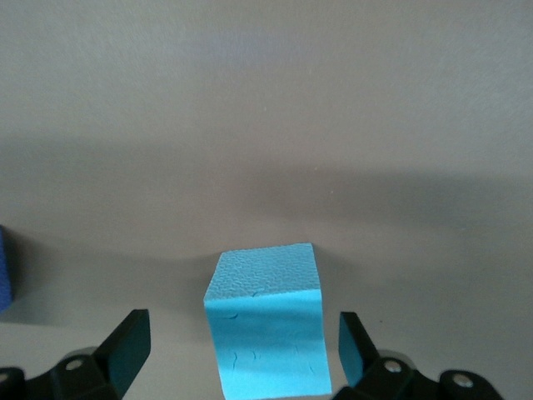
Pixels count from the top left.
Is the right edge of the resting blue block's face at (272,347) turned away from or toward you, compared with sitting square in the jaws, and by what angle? toward by 4°
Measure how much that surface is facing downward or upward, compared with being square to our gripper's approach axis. down by 6°
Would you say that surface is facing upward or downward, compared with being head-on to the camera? down
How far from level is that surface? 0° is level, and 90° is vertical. 3°
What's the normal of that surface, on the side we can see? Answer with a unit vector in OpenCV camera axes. [-0.06, 0.22, -0.97]
